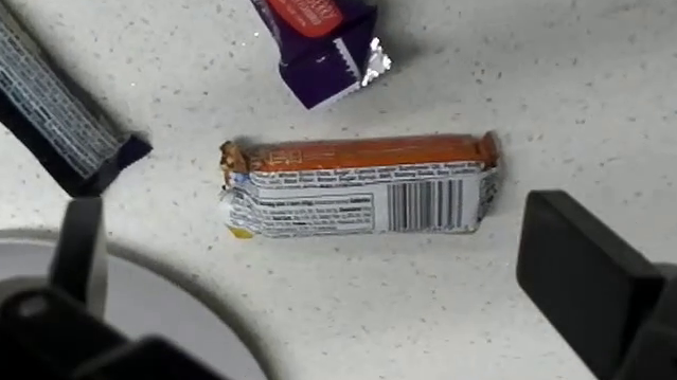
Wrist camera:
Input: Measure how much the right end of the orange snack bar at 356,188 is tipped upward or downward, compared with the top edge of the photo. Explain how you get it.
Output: Ends: right 502,180; left 221,196
Result: Up by 3 deg.
